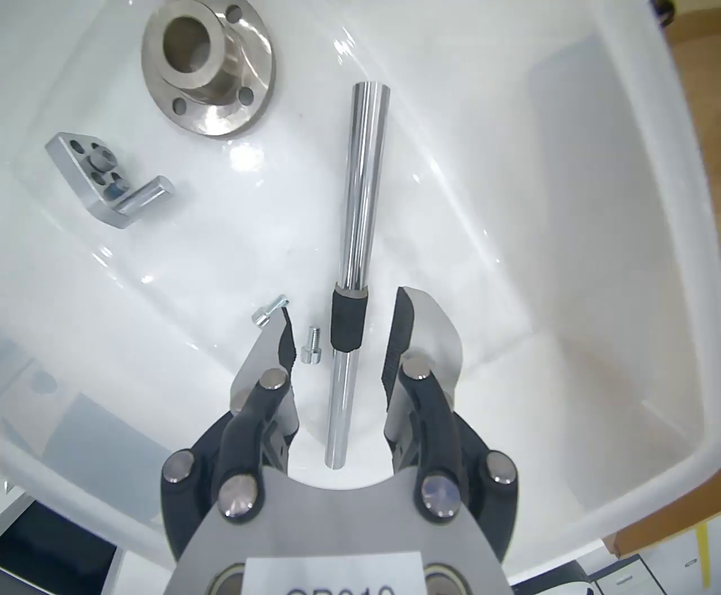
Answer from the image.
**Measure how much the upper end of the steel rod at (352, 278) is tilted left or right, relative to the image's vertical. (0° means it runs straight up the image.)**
6 degrees right

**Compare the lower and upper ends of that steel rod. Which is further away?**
the lower end

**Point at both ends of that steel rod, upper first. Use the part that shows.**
(372, 81) and (334, 469)

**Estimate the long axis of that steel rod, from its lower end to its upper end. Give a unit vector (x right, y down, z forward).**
x=0.10, y=-0.92, z=-0.39

